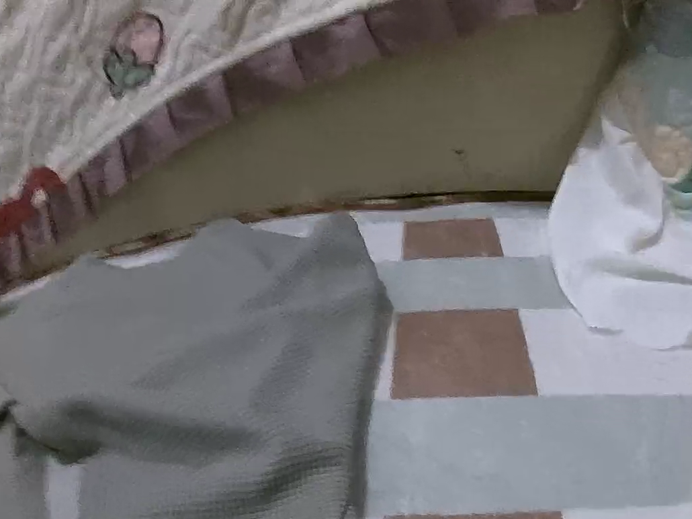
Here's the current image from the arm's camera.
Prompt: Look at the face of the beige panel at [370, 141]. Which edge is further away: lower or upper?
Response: The lower edge

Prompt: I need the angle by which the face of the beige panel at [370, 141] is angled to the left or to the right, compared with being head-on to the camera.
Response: To the left by 5°

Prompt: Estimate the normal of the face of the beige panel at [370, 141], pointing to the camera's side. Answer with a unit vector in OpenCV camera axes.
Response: (-0.11, 0.55, -0.83)

